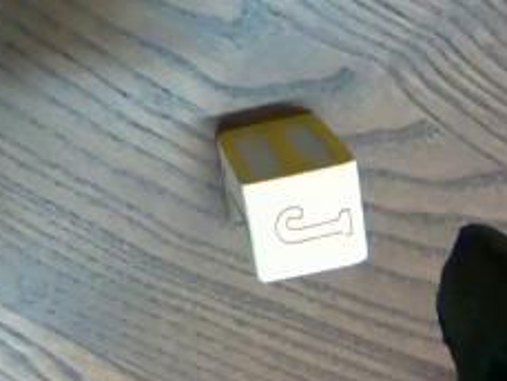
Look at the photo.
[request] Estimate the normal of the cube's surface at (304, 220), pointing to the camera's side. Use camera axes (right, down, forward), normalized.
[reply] (0.24, 0.48, -0.84)
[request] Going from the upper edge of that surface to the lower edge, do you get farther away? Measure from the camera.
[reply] yep
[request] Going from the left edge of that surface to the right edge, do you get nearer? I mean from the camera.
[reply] nope
